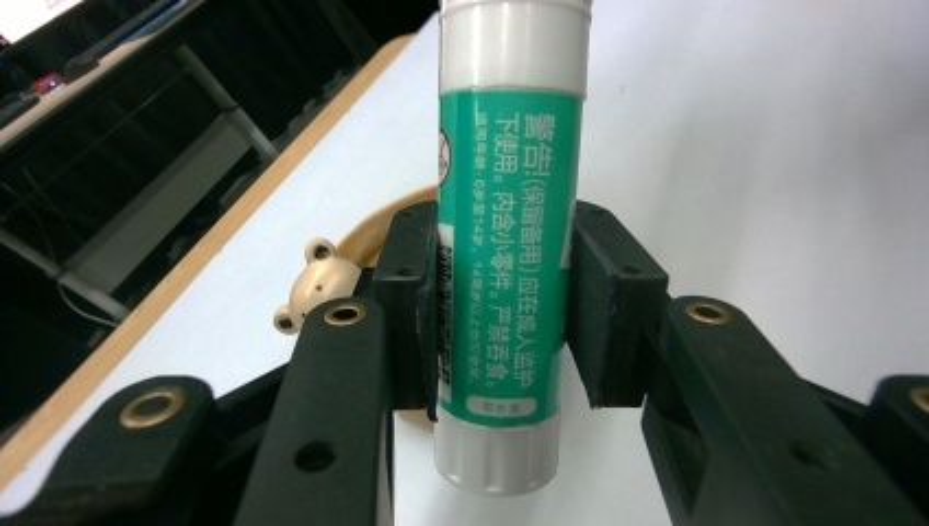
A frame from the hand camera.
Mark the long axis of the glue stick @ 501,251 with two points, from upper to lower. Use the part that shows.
508,0 and 494,494
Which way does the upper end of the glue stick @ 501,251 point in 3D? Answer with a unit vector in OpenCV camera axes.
[0.01, -0.98, -0.20]
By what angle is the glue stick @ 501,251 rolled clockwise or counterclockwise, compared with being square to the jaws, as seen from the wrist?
Clockwise by 1 deg.
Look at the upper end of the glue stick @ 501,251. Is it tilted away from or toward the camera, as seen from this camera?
Toward.
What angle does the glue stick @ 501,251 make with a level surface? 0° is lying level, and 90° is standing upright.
48 deg.
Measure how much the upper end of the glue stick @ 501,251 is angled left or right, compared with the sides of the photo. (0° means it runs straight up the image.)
Right by 2 deg.
